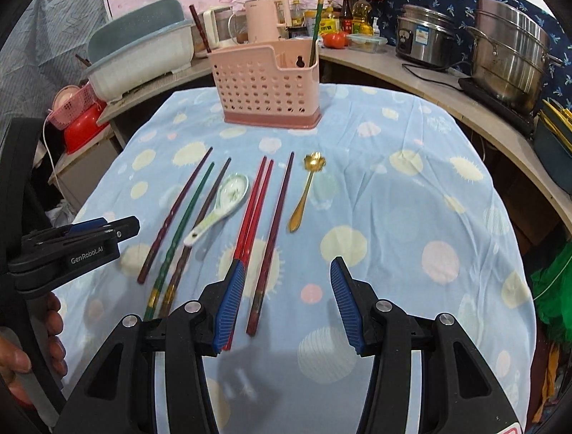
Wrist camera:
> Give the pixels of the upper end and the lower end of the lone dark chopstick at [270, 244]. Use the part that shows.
[292, 152] and [250, 336]
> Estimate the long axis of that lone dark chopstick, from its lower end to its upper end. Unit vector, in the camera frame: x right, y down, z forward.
[0.16, -0.79, 0.60]
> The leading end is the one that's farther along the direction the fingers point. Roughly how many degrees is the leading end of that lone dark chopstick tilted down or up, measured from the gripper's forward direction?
36 deg up.
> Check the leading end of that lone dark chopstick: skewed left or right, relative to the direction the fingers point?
Right.
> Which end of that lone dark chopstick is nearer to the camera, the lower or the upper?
Lower.
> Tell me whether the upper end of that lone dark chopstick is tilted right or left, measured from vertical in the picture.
Right.
